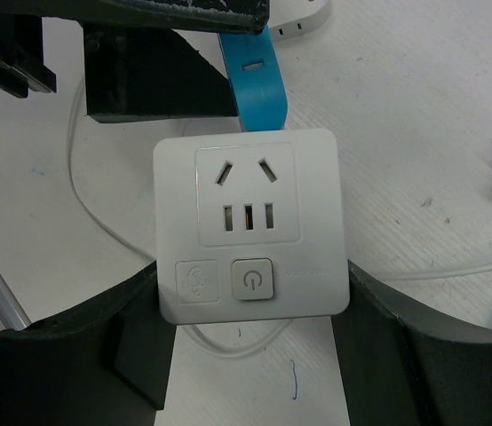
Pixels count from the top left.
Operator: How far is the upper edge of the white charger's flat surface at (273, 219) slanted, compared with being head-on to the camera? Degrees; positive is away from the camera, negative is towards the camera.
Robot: 5
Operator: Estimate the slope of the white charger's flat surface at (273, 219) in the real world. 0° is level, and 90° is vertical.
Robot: 16 deg
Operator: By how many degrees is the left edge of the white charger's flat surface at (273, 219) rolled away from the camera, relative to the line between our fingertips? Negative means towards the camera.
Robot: 0
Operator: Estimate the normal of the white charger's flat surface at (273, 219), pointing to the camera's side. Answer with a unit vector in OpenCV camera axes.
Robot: x=-0.04, y=-0.11, z=-0.99
